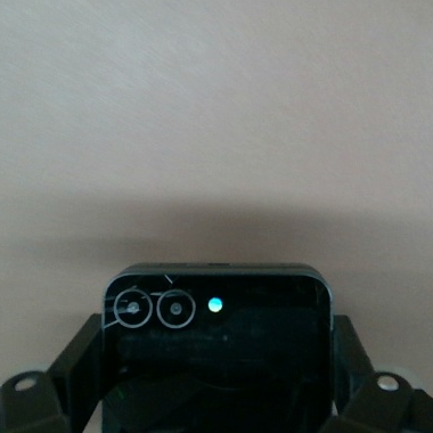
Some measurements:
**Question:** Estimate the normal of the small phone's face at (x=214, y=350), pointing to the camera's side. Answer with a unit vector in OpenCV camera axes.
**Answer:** x=-0.04, y=0.01, z=-1.00

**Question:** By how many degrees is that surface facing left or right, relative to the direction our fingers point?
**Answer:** 2 degrees right.

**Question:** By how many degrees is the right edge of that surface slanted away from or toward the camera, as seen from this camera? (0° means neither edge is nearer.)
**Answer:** 2 degrees toward.

